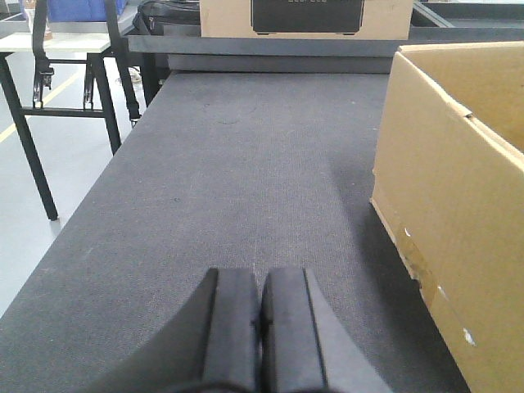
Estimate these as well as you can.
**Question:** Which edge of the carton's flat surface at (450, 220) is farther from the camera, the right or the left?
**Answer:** the left edge

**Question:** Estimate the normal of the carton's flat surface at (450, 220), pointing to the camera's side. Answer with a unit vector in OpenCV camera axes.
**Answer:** (-1.00, 0.07, -0.04)

